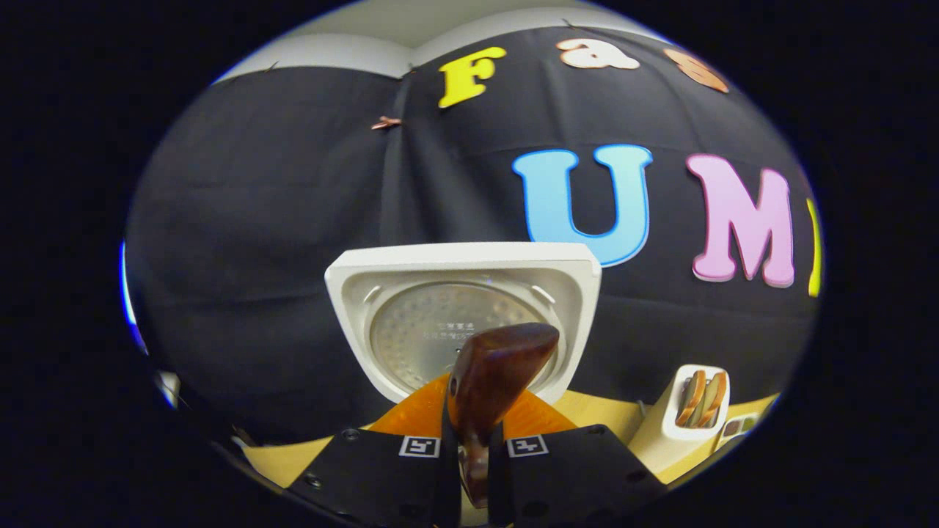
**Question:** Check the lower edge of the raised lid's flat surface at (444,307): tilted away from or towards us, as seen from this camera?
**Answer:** Away

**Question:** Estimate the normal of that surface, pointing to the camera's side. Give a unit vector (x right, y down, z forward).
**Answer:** x=-0.06, y=0.36, z=-0.93

